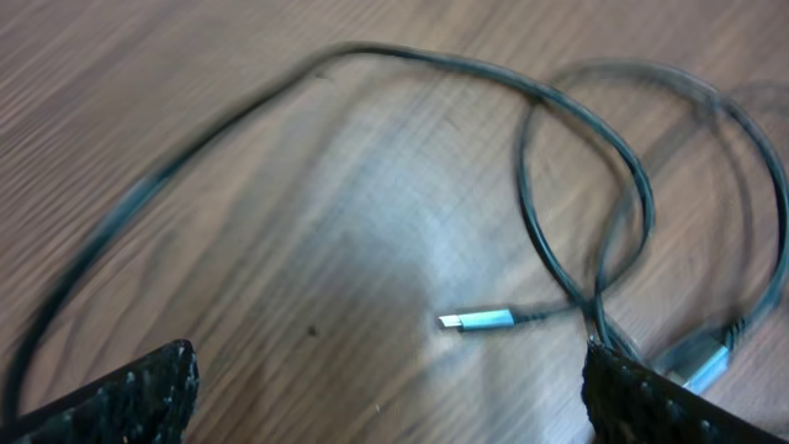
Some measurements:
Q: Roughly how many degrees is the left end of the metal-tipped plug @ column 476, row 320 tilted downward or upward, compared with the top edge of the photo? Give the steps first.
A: Ends: left column 438, row 323; right column 514, row 318
Result: down by 4 deg
